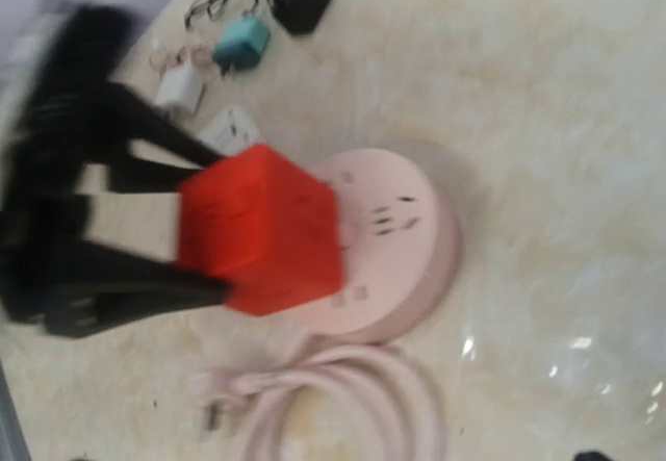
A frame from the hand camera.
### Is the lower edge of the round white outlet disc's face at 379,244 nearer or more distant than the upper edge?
Nearer.

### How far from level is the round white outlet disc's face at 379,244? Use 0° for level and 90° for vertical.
5 degrees.

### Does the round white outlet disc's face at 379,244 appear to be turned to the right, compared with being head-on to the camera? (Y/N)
N

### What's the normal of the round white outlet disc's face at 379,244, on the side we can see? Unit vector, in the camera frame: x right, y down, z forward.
(-0.53, -0.37, -0.76)

